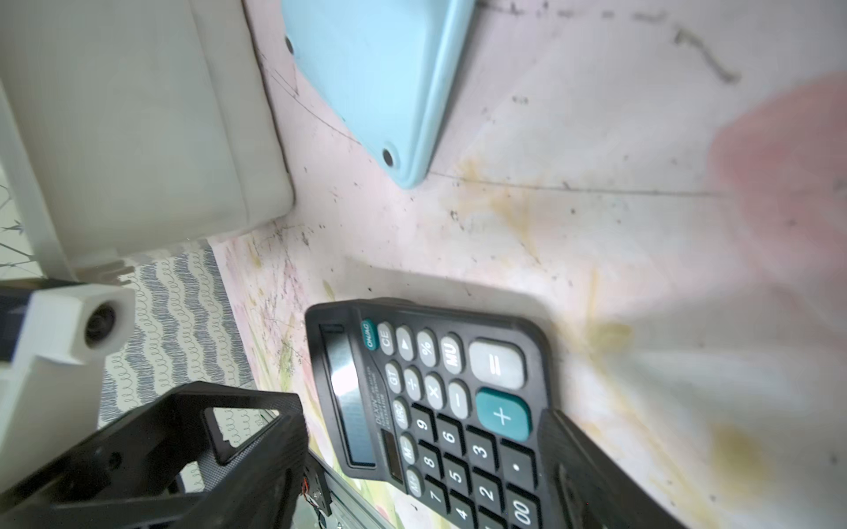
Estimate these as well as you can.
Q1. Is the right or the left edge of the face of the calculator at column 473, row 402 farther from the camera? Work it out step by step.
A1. Normal (right, down, forward): (-0.60, 0.25, -0.76)
Result: left

